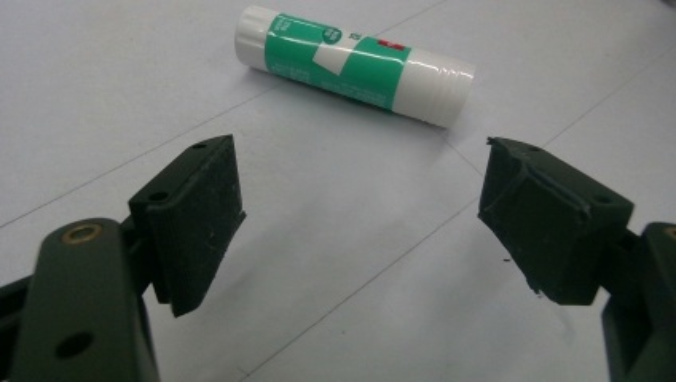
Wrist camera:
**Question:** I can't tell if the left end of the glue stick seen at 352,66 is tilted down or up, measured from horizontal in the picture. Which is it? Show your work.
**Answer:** Ends: left 236,32; right 464,100
Result: up

